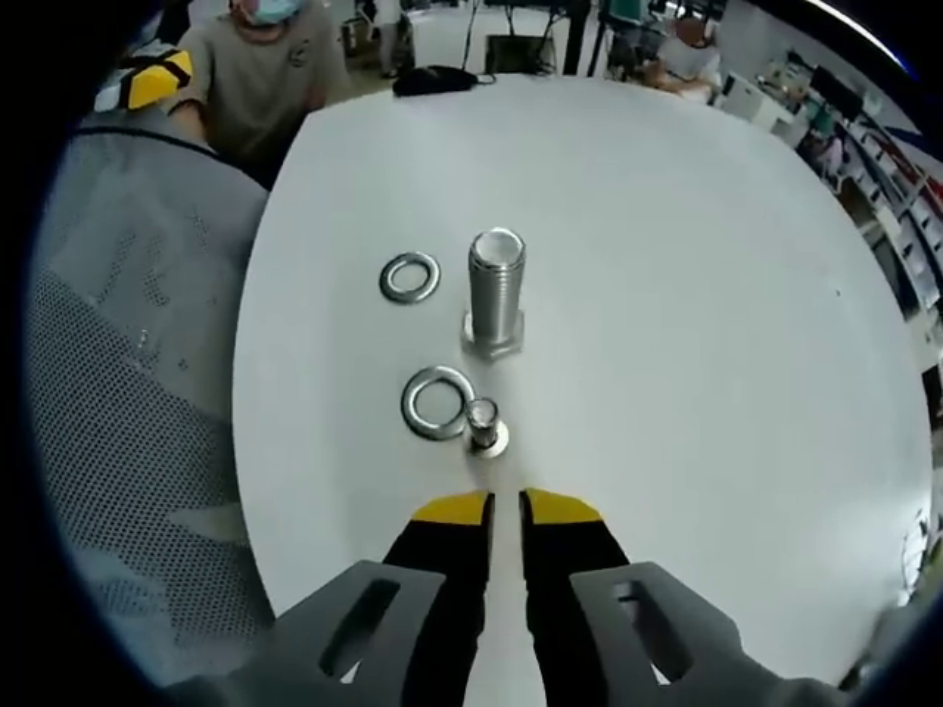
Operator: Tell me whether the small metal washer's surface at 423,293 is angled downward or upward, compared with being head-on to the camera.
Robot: Up
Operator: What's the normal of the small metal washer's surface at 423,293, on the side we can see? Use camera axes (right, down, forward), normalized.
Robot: x=-0.03, y=-0.38, z=-0.92
